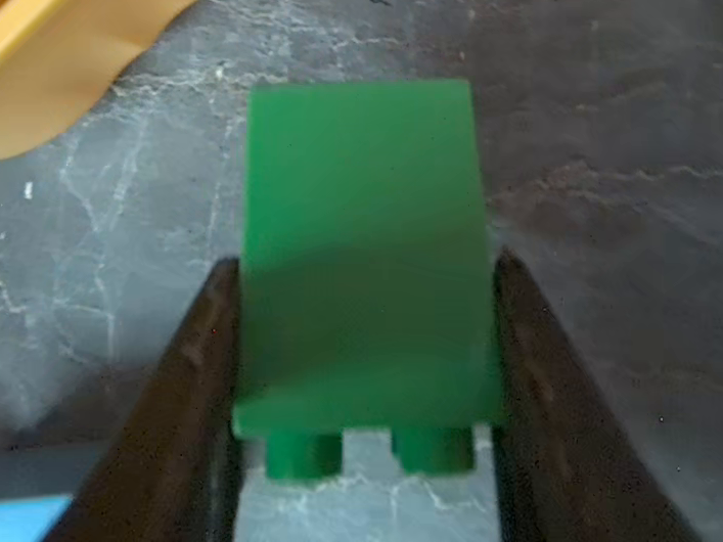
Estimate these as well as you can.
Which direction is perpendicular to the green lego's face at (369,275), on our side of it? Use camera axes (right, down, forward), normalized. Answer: [-0.01, -0.12, -0.99]
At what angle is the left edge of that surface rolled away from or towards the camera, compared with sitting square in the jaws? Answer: away by 1 degree
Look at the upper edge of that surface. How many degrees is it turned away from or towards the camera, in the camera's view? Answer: away by 7 degrees
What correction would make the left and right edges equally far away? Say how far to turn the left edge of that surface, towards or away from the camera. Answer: 0 degrees
